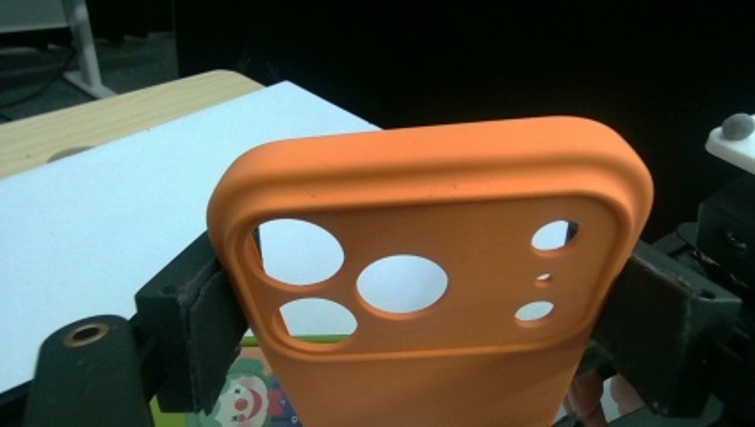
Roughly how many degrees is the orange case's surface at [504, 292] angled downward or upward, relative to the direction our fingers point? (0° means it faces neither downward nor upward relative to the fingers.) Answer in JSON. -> {"direction": "down", "degrees": 17}
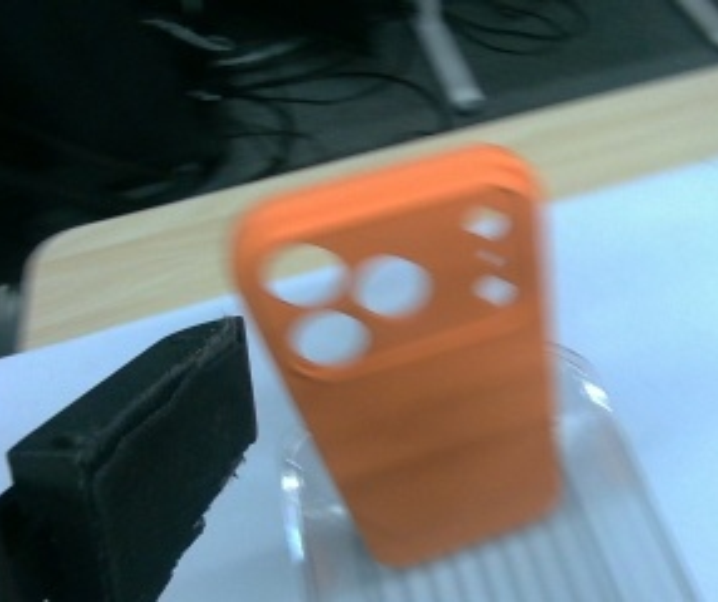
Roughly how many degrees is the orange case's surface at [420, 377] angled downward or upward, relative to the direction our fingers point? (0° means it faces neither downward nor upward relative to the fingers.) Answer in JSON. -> {"direction": "down", "degrees": 19}
